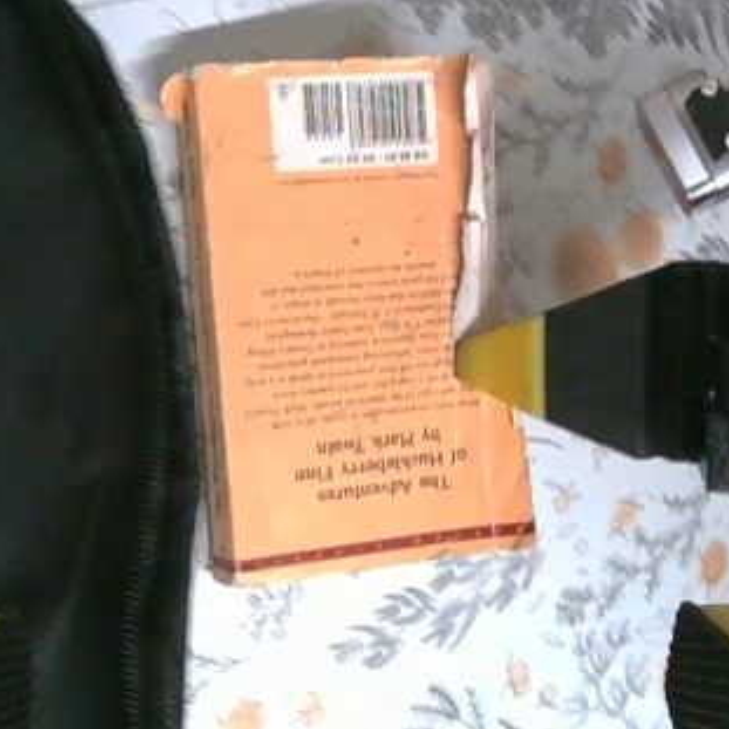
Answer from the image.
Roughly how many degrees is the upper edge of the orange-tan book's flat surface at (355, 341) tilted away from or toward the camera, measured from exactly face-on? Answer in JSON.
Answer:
{"direction": "toward", "degrees": 1}
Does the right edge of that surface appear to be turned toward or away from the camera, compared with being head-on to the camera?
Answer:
away
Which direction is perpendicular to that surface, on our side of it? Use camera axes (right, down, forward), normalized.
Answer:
x=0.26, y=0.04, z=-0.96
